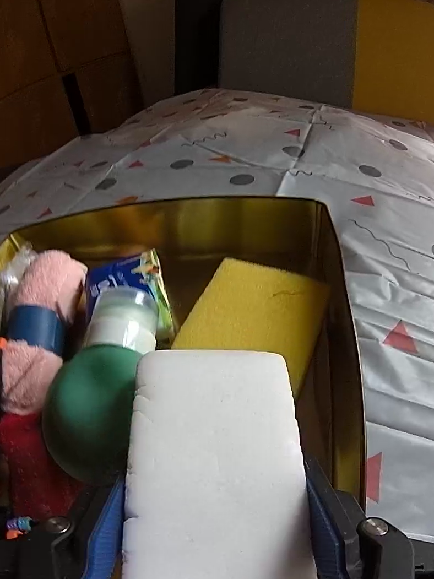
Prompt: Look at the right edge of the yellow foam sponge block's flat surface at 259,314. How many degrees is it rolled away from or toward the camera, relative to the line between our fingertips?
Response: 6° toward

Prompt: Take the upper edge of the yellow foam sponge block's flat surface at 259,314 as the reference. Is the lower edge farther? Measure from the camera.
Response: No

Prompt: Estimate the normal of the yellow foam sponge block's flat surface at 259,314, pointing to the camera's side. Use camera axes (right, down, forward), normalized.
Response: (-0.10, -0.68, -0.73)

